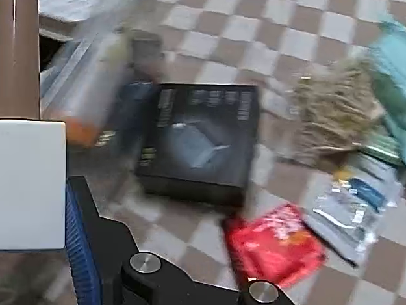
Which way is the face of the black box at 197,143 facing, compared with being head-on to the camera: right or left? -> Left
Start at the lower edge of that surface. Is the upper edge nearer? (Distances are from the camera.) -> No
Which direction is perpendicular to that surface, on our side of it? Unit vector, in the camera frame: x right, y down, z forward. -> [-0.17, -0.47, -0.87]
